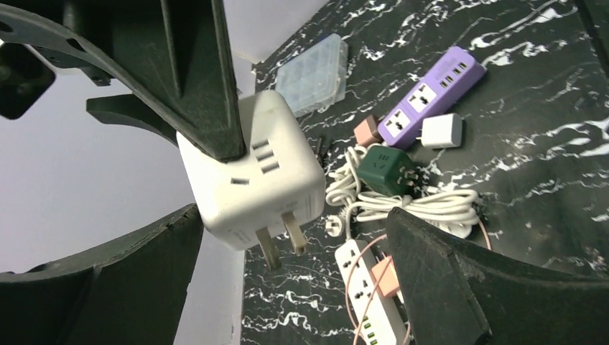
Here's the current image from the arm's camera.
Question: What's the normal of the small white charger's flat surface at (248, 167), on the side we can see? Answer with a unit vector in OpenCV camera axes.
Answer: (0.03, -0.37, -0.93)

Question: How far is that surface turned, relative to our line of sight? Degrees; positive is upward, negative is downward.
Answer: 23

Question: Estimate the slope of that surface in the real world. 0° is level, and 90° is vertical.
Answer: 51°

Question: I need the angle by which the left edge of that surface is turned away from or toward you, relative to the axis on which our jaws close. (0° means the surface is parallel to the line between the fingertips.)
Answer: 0°

